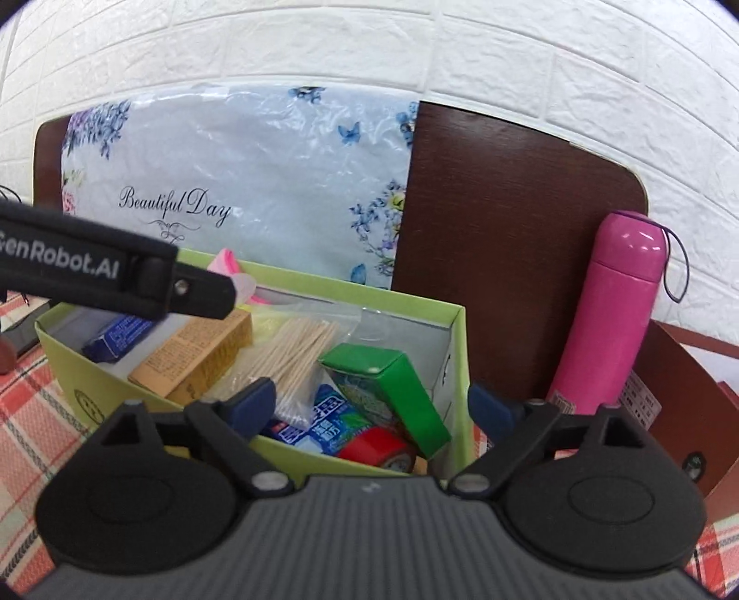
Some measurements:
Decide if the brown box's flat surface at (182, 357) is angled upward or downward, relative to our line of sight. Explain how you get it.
Normal (right, down, forward): x=0.10, y=-0.82, z=-0.56
Result: up

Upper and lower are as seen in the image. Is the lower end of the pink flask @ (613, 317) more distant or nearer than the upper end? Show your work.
Ends: lower (574, 417); upper (637, 213)
Axis, upper to lower (right, down, forward): x=-0.11, y=0.94, z=0.32
Result: more distant

